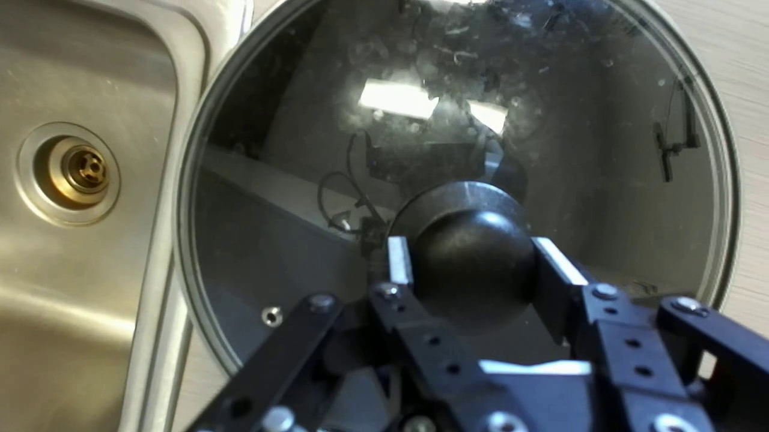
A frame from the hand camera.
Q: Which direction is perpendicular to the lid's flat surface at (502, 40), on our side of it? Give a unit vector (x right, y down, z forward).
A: (-0.03, 0.15, -0.99)
